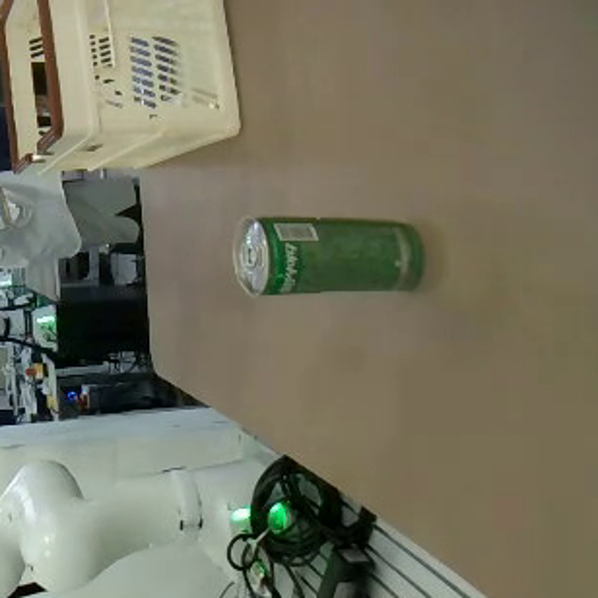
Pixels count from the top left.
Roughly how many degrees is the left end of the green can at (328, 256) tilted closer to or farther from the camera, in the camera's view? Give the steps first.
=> Ends: left (234, 254); right (422, 260)
Axis, right to left (right, down, forward): (-0.88, 0.02, -0.48)
Result: 32° closer.
